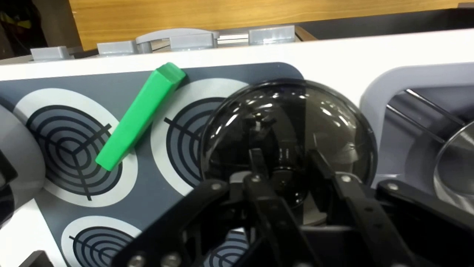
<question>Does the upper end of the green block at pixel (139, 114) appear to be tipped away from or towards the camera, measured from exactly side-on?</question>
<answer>towards</answer>
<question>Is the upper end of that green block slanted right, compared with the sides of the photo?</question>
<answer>yes</answer>
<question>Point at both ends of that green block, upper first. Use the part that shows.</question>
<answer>(174, 64) and (103, 167)</answer>
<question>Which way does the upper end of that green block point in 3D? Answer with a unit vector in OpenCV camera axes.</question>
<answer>(0.62, -0.67, -0.41)</answer>
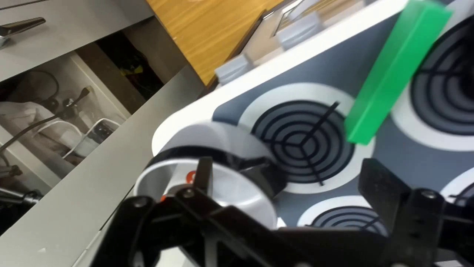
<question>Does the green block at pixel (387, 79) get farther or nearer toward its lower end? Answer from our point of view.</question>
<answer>farther</answer>
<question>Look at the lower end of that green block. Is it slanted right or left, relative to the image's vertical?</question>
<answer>left</answer>
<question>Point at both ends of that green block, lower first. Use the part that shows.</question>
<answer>(353, 143) and (429, 0)</answer>
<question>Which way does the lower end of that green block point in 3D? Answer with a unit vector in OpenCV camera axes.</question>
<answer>(-0.18, 0.82, 0.55)</answer>
